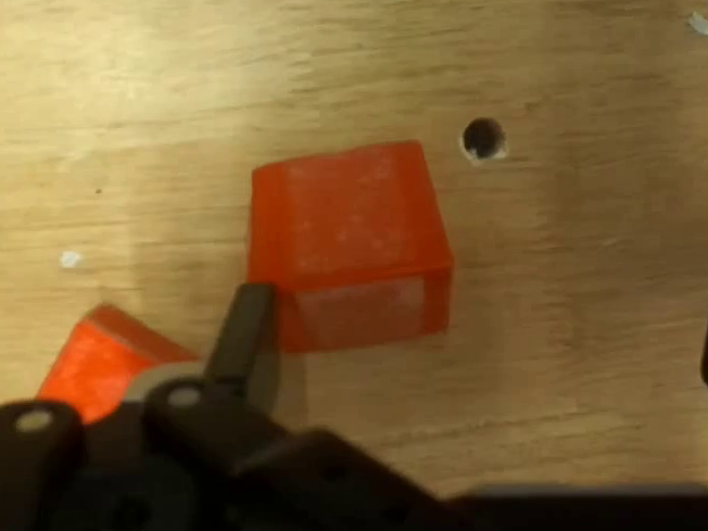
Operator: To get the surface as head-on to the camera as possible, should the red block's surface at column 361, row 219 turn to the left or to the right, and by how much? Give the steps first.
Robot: Normal (right, down, forward): [-0.08, -0.58, -0.81]
Result: Turn it right by 5 deg
